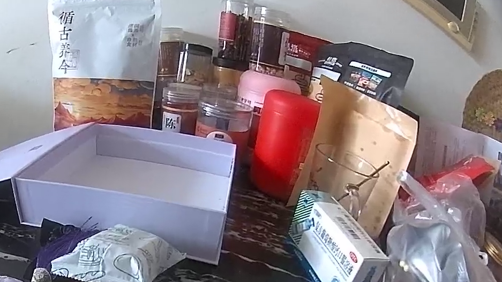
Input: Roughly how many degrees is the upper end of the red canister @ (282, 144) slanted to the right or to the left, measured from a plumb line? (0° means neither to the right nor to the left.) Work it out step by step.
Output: Ends: upper (294, 92); lower (268, 195)
Axis, lower to upper (right, down, forward): x=0.23, y=-0.94, z=-0.24
Up: x=0.22, y=-0.94, z=-0.27
Result: 1 degree to the right
